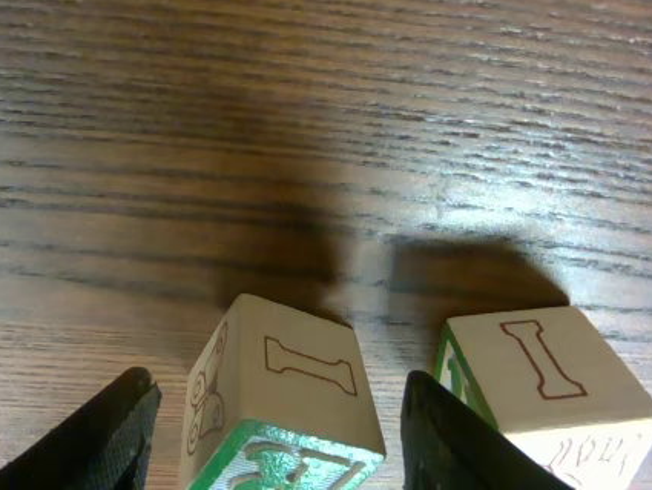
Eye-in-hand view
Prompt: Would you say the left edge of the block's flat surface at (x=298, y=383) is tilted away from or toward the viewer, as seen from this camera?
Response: Toward the viewer

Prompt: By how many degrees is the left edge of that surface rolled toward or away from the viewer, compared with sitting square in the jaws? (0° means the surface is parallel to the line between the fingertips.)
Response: Toward the viewer by 24 degrees

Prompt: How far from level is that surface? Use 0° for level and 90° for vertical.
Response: 88 degrees

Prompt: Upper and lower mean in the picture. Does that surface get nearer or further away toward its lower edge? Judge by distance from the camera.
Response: Nearer

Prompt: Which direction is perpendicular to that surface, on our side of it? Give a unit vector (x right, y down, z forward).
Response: x=0.45, y=-0.78, z=-0.44

